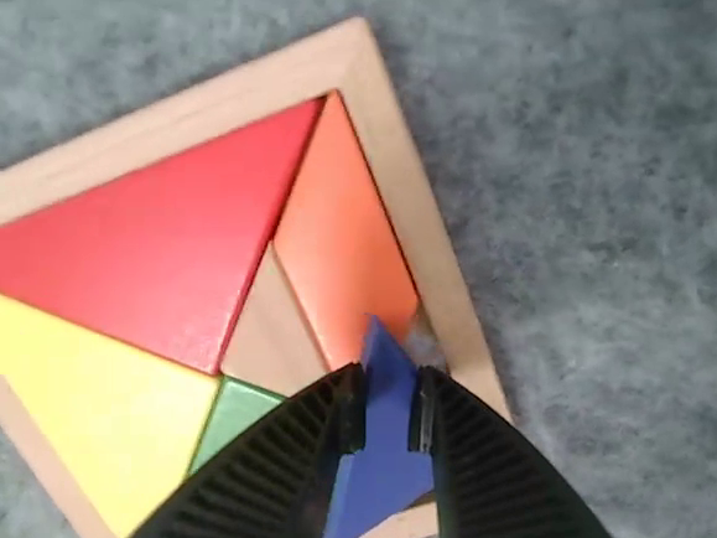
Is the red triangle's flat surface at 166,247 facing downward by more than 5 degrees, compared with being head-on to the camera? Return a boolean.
true
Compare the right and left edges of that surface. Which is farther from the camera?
the left edge
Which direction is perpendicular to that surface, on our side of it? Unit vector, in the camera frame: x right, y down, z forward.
x=-0.14, y=0.29, z=-0.95
